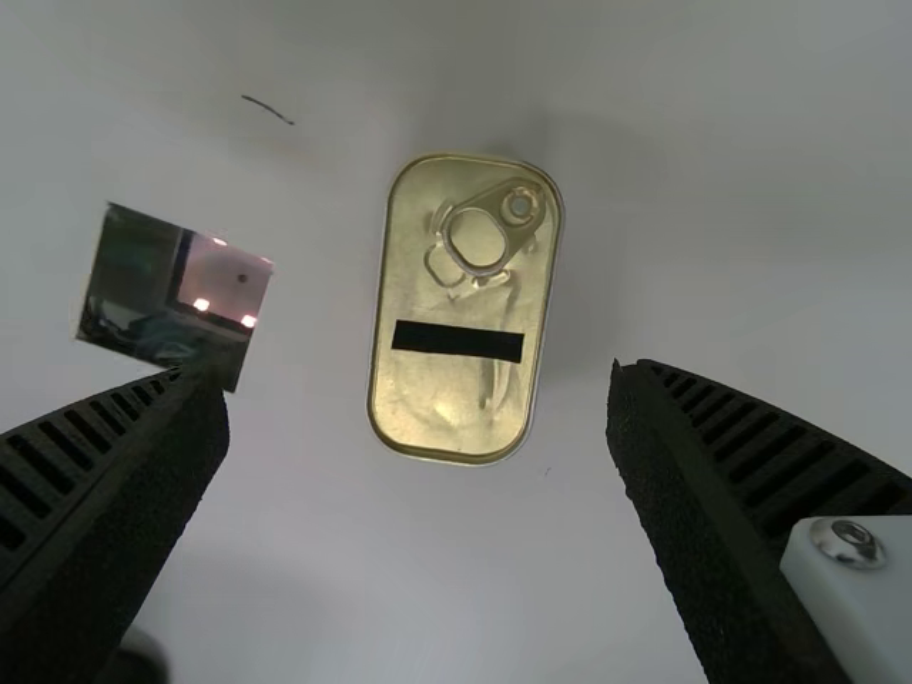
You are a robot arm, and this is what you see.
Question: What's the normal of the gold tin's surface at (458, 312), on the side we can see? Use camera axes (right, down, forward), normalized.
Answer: (0.00, 0.16, -0.99)

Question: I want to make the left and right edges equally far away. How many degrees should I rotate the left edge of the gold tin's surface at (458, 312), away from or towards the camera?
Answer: 0 degrees

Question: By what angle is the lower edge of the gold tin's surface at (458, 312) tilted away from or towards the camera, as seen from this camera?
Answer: away from the camera by 6 degrees

